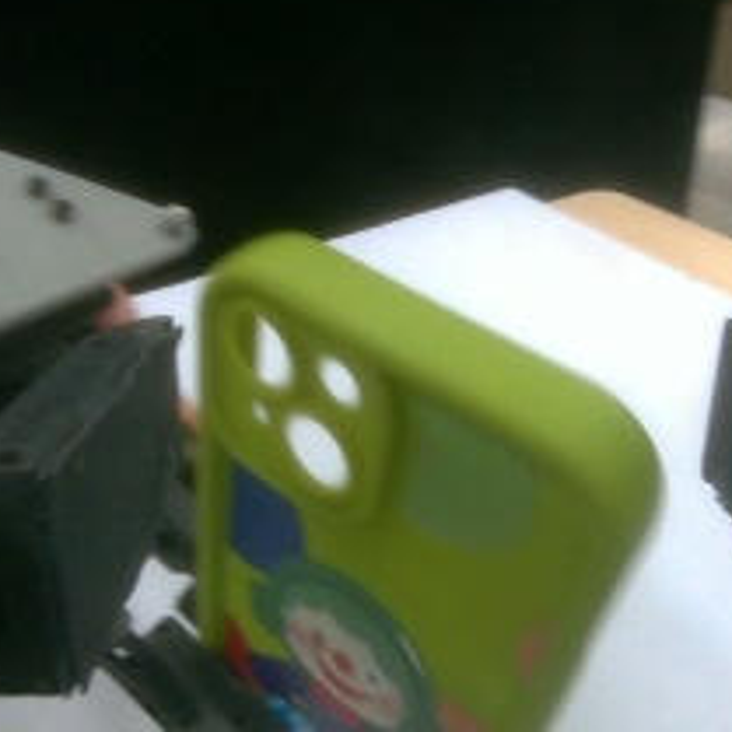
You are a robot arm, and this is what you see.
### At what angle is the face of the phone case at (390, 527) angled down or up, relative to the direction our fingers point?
12° down

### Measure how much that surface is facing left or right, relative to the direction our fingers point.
35° left

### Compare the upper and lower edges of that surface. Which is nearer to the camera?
The upper edge

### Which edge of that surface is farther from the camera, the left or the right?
The left edge

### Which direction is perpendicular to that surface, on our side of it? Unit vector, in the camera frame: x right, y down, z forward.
[-0.57, 0.45, -0.68]

